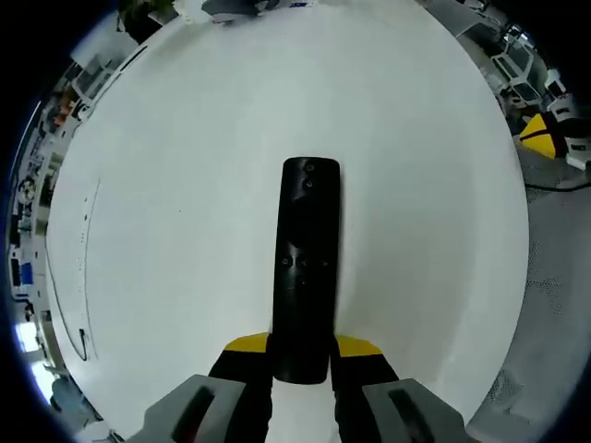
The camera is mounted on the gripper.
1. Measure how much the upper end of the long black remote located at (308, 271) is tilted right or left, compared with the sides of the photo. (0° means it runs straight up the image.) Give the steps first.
Ends: upper (314, 157); lower (301, 384)
Result: 3° right
